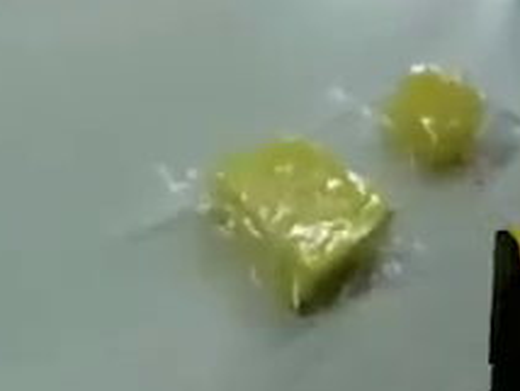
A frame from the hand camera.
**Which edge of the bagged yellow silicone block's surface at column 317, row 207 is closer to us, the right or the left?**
Left

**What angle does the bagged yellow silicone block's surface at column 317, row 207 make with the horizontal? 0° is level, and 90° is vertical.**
4 degrees

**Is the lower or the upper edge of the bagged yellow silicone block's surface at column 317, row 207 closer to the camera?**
Lower

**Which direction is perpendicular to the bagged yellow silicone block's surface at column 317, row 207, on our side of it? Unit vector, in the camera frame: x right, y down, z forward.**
(0.21, -0.63, -0.74)

